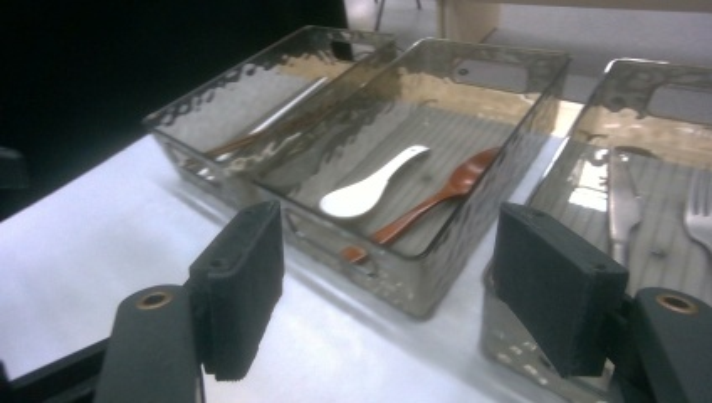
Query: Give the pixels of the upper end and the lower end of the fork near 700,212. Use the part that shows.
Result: 698,170 and 701,255
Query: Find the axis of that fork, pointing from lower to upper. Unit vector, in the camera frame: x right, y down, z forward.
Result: [0.50, -0.67, 0.55]
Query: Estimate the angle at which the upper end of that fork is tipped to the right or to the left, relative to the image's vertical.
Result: 2° left
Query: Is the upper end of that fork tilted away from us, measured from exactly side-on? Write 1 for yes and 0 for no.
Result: 1
